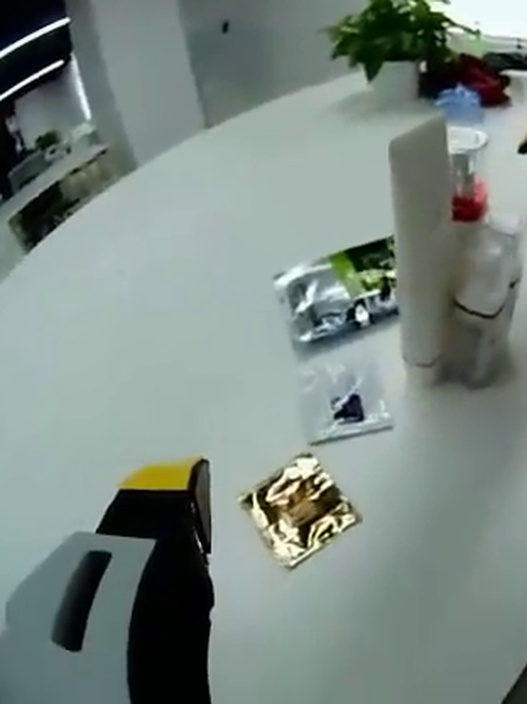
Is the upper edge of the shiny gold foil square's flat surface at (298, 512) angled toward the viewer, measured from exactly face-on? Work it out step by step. Normal (right, down, forward): (-0.32, -0.61, -0.73)
Result: no
